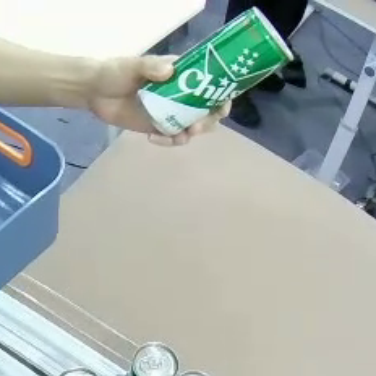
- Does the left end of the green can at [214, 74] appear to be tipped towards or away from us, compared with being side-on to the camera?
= away from us
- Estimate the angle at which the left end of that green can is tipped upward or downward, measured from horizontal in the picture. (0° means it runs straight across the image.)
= 38° downward
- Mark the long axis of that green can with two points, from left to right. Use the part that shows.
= [153, 122] and [274, 28]
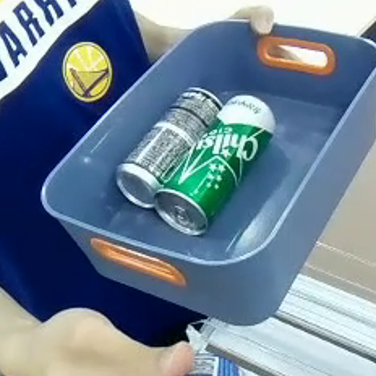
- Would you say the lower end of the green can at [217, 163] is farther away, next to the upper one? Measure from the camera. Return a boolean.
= false
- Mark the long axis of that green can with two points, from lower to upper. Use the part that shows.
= [171, 225] and [263, 102]
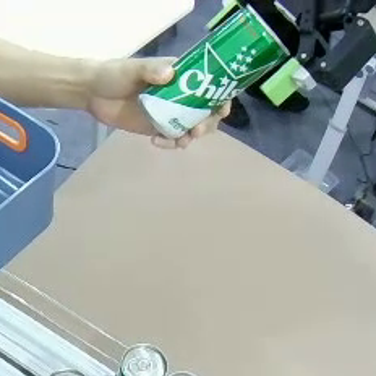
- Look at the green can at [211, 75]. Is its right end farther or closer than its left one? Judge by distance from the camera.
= closer
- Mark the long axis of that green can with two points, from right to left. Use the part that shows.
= [266, 25] and [156, 127]
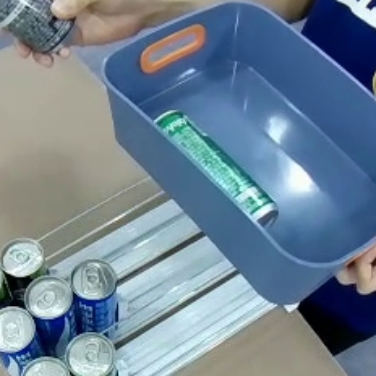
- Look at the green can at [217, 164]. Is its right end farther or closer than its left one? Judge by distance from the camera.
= closer
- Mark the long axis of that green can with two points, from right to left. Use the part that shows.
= [270, 217] and [162, 112]
